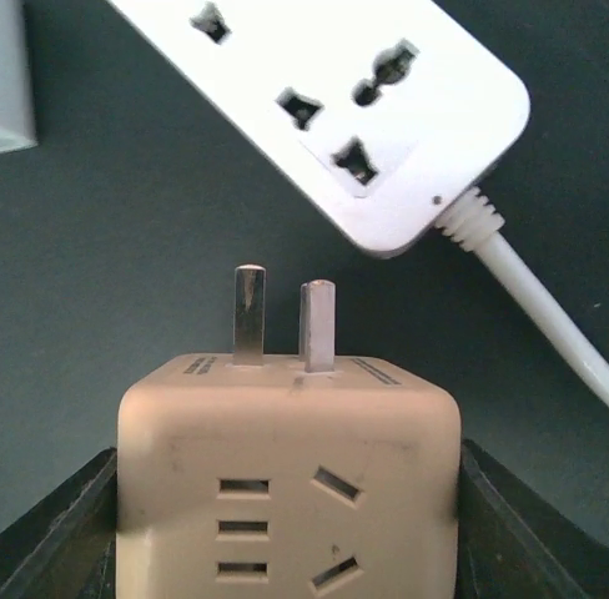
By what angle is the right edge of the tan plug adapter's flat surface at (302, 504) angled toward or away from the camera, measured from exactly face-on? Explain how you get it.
Normal (right, down, forward): (0.07, -0.02, -1.00)
Result: 4° away
